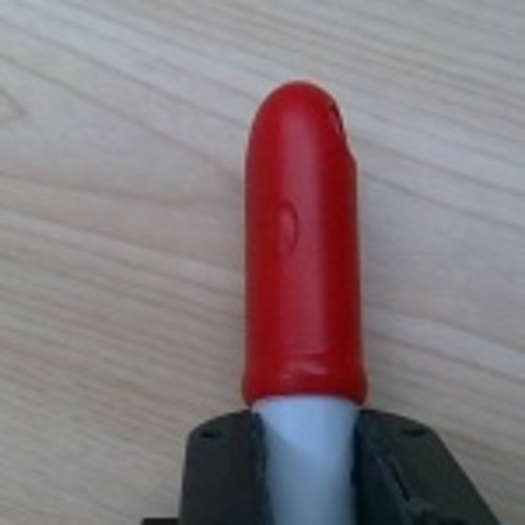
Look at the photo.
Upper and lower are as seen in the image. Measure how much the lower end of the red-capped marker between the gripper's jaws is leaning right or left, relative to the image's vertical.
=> 2° right
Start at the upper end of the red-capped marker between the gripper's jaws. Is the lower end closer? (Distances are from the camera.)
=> yep
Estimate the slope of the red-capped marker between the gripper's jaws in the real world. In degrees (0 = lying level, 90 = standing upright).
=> 1°
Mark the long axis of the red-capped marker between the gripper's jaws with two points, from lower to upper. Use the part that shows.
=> (x=306, y=405) and (x=296, y=81)
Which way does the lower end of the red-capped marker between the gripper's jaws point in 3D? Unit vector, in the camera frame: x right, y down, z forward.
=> x=0.02, y=0.94, z=-0.34
